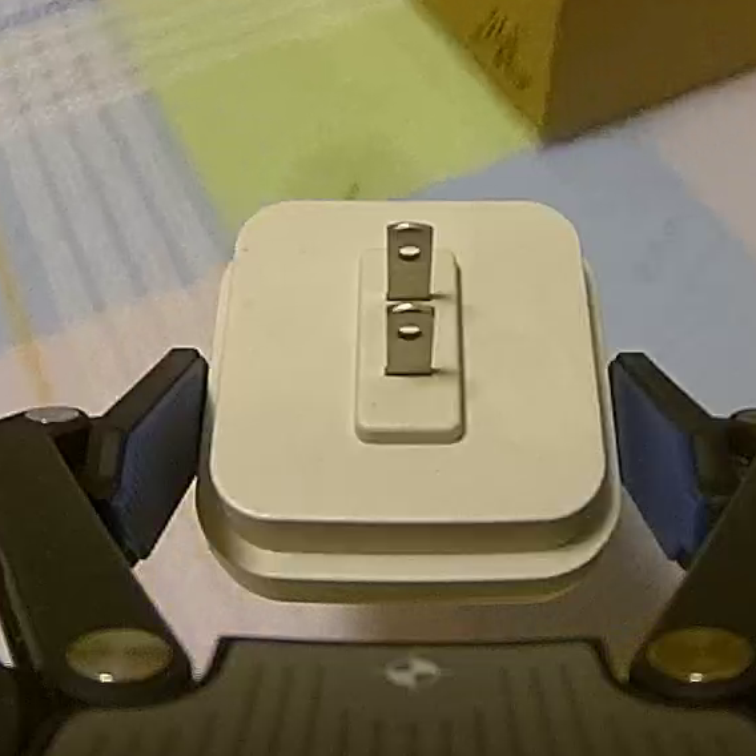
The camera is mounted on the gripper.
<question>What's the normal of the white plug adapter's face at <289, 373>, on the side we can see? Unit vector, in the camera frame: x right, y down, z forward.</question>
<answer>[-0.02, -0.49, -0.87]</answer>
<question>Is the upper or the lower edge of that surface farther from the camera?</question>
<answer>the upper edge</answer>
